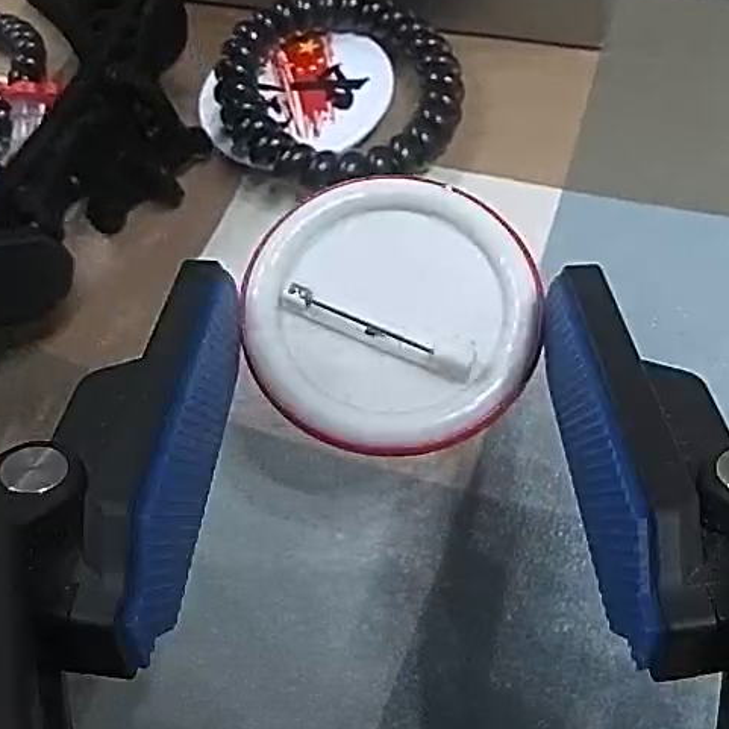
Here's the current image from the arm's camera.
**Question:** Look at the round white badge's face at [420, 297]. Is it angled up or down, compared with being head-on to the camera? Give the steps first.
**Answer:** Normal (right, down, forward): [-0.06, -0.31, -0.95]
Result: Up.

